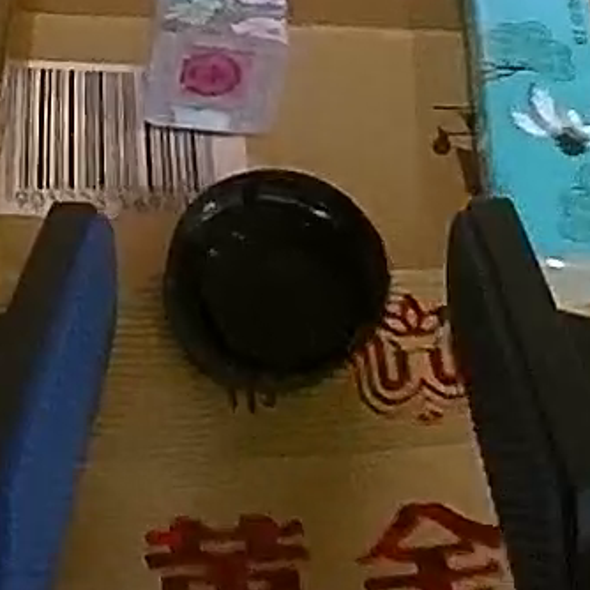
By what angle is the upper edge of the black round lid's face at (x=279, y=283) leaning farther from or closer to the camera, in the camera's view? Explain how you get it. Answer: Normal (right, down, forward): [0.15, -0.34, -0.93]
Result: Farther from the camera by 21°
